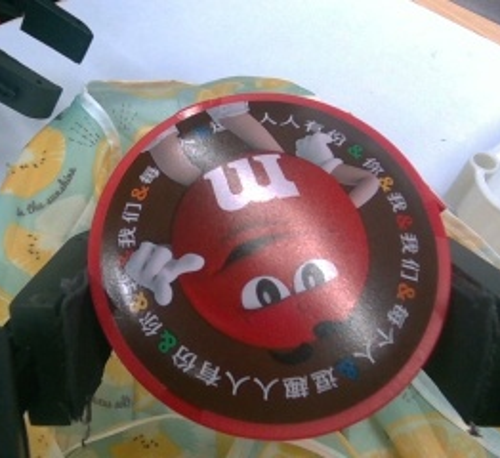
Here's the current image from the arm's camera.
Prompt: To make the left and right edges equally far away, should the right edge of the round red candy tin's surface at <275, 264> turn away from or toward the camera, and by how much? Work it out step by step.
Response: Normal (right, down, forward): [0.06, -0.30, -0.95]
Result: Turn it toward the camera by 7°.

